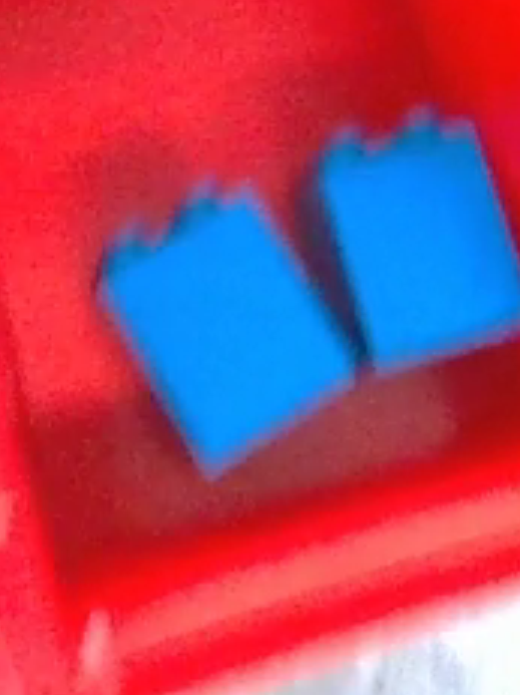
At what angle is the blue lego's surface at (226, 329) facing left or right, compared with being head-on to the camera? 8 degrees right
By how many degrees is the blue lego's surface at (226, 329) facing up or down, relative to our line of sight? 6 degrees up
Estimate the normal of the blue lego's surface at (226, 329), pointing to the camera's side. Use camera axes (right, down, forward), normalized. (0.16, -0.10, -0.98)
